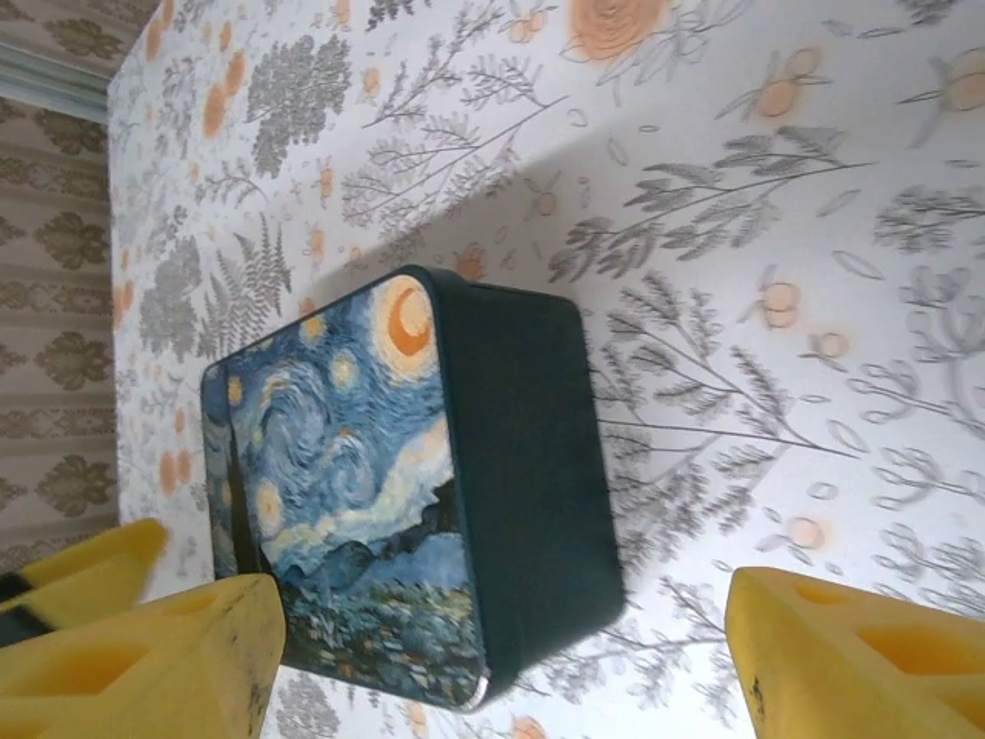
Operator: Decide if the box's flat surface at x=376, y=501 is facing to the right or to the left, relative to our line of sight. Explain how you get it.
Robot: Normal (right, down, forward): (-0.68, 0.00, -0.73)
Result: left
